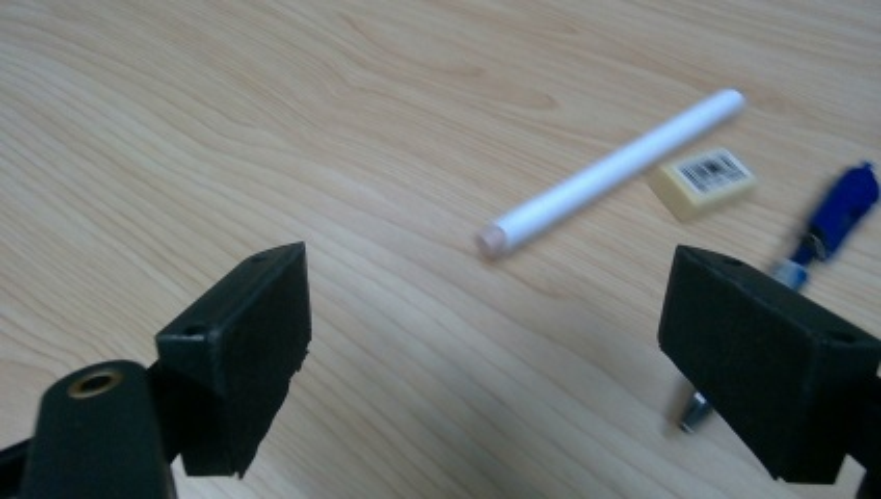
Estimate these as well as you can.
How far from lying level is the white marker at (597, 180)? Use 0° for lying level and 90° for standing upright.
1°
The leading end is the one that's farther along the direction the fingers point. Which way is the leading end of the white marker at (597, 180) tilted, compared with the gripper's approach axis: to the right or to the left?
right
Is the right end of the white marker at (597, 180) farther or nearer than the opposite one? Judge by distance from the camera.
farther
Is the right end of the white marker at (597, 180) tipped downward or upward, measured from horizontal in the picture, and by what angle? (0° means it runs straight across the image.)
31° up
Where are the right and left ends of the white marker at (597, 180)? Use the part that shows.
(741, 94) and (480, 249)
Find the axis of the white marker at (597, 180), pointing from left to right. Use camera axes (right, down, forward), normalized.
(0.82, -0.47, 0.32)
